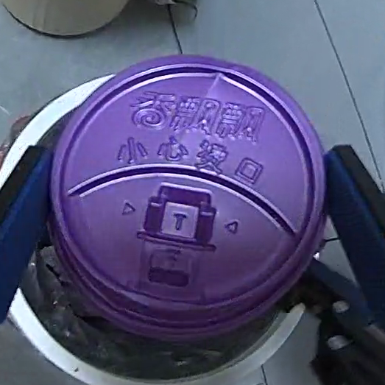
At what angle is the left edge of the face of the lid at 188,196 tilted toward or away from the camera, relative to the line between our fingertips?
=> 0°.
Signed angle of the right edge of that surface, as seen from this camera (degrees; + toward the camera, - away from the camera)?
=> -1
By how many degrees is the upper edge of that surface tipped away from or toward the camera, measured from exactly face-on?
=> Away by 12°.
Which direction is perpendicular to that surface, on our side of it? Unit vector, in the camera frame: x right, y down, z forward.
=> [0.03, -0.21, -0.98]
